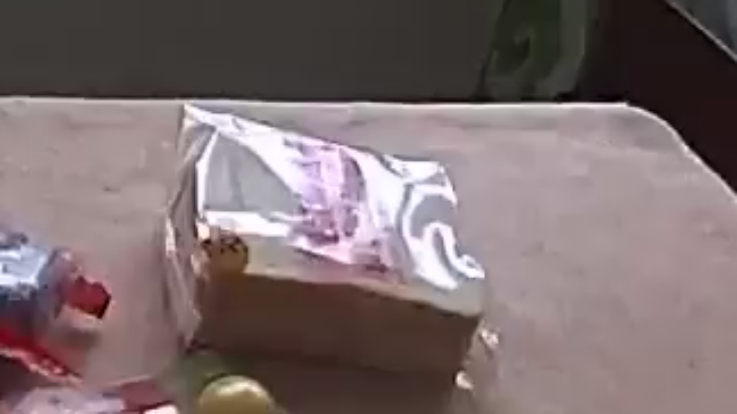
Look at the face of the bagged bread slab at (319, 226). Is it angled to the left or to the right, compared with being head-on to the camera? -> To the right.
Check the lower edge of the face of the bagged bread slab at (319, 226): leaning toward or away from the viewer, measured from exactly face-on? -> Toward the viewer.
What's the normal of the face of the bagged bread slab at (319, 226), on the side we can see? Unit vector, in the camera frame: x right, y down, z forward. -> (0.41, -0.70, -0.59)
